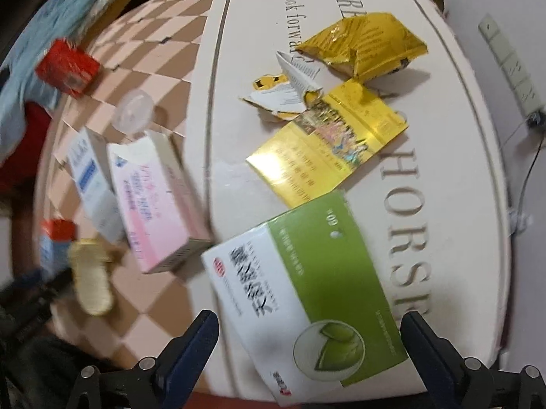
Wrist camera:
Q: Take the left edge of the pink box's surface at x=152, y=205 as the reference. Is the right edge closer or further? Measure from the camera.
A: Closer.
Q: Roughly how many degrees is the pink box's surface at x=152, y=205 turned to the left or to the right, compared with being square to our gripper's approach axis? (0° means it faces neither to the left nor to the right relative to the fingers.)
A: 0°.
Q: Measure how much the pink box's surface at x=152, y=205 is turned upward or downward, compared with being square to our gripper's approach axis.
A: 15° upward.
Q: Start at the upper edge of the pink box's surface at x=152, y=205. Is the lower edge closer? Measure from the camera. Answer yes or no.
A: Yes.
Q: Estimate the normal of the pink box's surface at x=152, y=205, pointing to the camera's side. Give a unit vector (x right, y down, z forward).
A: (-0.15, -0.18, -0.97)
